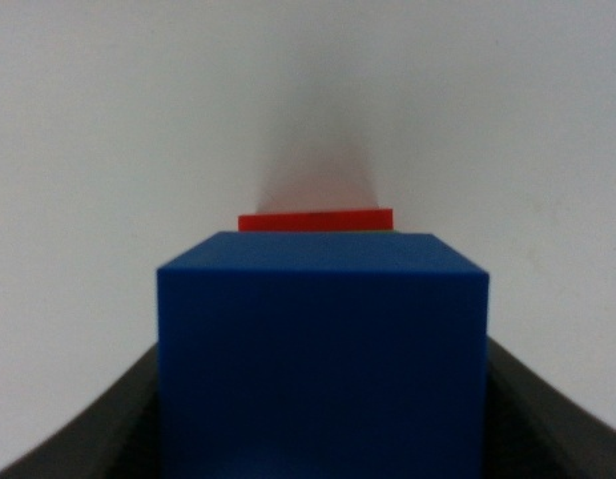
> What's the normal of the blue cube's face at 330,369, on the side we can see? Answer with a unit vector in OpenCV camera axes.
x=0.02, y=0.02, z=-1.00
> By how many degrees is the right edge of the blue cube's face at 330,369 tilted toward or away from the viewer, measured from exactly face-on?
Away by 3°.
